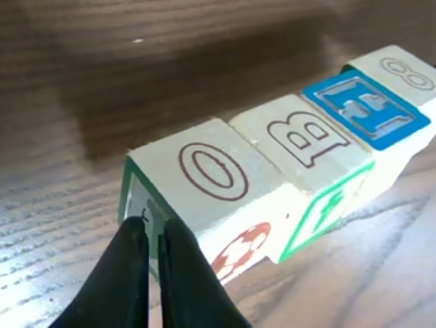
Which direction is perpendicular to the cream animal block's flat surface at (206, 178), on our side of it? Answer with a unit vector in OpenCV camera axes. [0.22, -0.63, -0.74]
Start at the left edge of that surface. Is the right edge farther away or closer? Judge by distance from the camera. Farther away.
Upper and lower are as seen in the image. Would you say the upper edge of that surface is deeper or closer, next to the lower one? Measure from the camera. Deeper.
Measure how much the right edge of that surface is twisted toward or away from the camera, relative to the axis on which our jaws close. 7 degrees away from the camera.
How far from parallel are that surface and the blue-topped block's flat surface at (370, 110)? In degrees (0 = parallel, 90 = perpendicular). 2 degrees.
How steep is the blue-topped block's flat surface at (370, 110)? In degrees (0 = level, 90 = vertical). 53 degrees.
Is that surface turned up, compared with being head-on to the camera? Yes.
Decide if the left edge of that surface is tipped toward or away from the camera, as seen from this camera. Toward the camera.
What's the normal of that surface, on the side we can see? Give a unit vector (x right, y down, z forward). [0.26, -0.63, -0.73]
